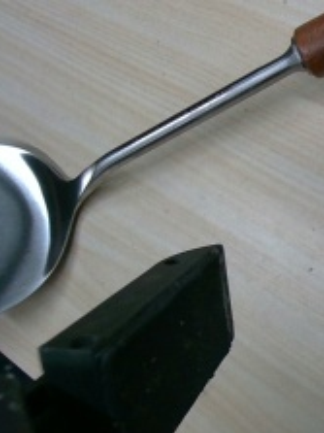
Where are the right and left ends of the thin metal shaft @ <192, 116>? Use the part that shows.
<301, 57> and <68, 184>
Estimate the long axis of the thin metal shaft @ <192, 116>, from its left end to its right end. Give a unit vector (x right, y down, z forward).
(0.64, -0.35, -0.68)
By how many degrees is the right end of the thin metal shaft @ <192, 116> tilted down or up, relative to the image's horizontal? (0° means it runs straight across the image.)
up by 29 degrees
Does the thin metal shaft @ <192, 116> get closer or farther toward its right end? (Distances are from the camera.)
closer
